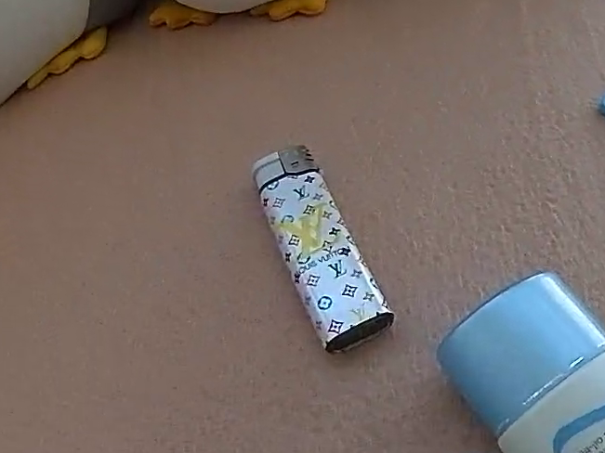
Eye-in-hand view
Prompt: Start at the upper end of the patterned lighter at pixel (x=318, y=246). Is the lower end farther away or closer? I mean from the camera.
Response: closer

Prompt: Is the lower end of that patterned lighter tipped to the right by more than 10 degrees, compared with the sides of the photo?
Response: yes

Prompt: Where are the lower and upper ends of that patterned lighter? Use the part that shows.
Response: (x=360, y=343) and (x=281, y=148)

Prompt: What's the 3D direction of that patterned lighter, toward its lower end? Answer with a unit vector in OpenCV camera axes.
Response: x=0.30, y=0.70, z=-0.65

